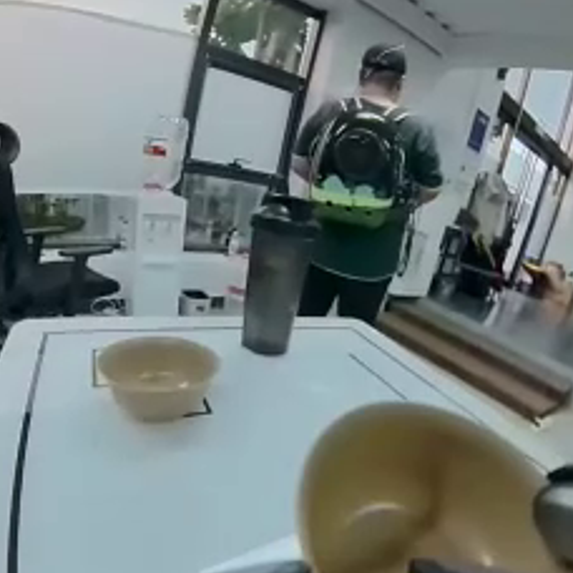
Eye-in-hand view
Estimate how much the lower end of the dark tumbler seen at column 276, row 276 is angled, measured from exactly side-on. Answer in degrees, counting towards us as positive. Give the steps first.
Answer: Ends: lower column 263, row 354; upper column 291, row 197
Axis, upper to lower (right, down, forward): (-0.18, 0.94, 0.30)
Result: -17
